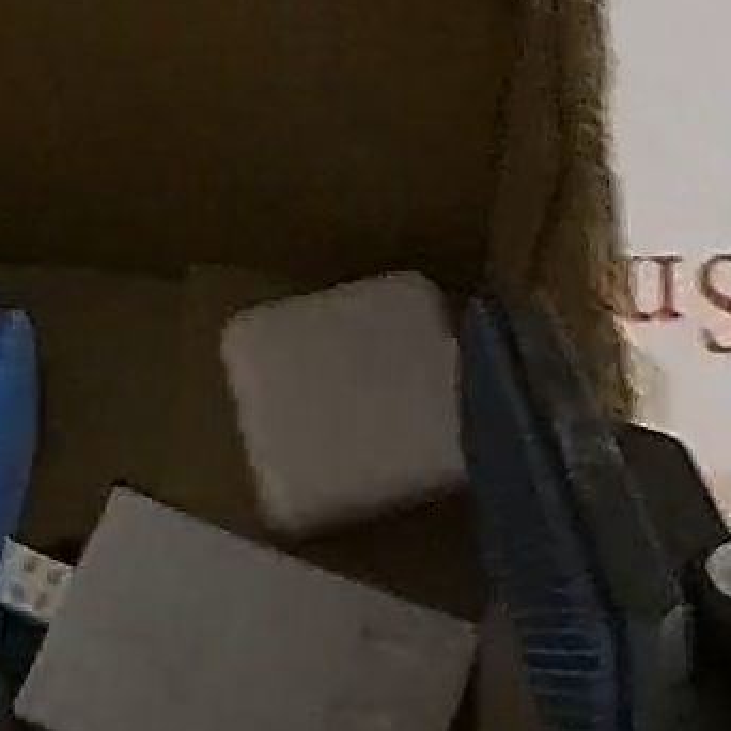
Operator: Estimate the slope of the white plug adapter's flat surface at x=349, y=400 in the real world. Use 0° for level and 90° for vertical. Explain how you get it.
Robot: Normal (right, down, forward): (0.02, -0.27, -0.96)
Up: (-0.03, -0.30, -0.95)
Result: 3 degrees
